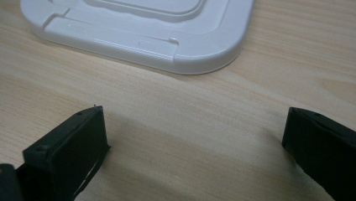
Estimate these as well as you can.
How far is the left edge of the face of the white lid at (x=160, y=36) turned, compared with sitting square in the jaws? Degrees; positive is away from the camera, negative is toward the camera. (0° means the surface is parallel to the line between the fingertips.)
2
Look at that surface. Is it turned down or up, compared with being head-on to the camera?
Up.
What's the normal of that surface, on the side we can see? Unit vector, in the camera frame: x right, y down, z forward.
[-0.03, -0.47, -0.88]
